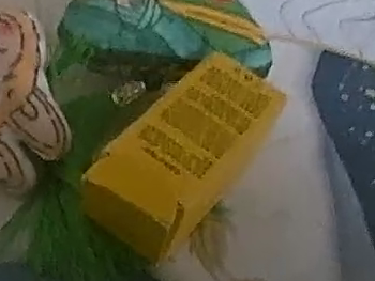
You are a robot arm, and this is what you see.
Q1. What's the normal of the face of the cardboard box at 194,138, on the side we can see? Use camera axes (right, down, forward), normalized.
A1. (0.30, -0.66, -0.69)

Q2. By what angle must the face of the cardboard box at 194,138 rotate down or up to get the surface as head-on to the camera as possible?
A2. Turn it 44 deg down

